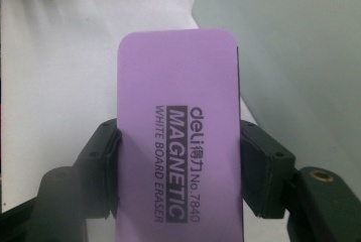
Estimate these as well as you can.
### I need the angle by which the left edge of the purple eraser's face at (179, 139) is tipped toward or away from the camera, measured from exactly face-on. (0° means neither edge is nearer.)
away by 1 deg

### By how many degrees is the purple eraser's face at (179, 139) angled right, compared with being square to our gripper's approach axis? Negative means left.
-8

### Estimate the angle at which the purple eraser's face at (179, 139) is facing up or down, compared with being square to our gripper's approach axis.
up by 22 deg

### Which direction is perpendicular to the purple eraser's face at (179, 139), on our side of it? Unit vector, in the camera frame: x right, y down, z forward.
(-0.01, -0.08, -1.00)

